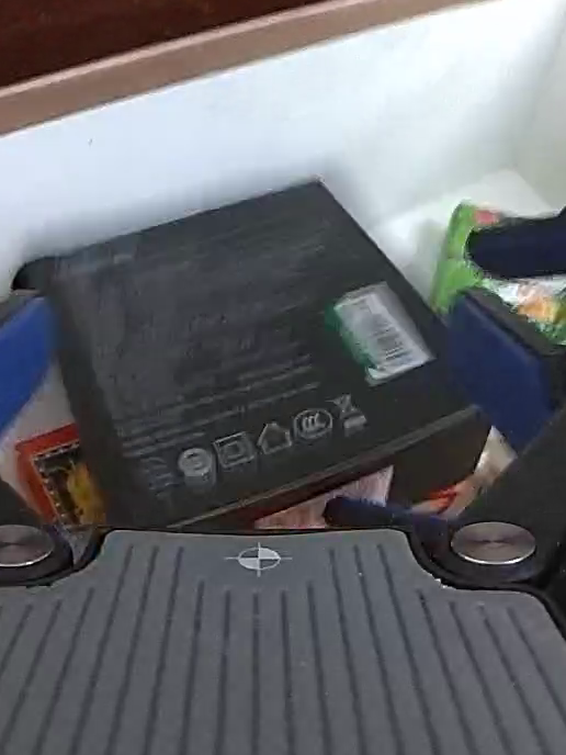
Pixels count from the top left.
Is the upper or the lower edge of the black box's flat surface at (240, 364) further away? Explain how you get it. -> Normal (right, down, forward): x=0.07, y=-0.57, z=-0.82
Result: The upper edge
